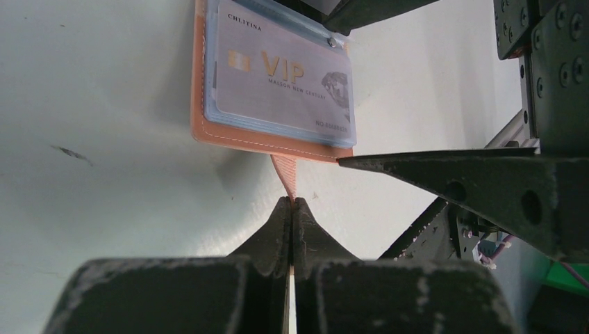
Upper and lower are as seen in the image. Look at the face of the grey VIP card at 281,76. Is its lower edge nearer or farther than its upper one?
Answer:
nearer
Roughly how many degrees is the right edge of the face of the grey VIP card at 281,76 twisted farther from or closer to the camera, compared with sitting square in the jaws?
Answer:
farther from the camera by 38 degrees
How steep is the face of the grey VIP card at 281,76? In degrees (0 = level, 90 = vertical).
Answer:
14 degrees
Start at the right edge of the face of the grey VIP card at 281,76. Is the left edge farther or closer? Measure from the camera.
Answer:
closer
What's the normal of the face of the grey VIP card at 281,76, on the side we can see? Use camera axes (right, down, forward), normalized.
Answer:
x=0.60, y=-0.15, z=-0.78
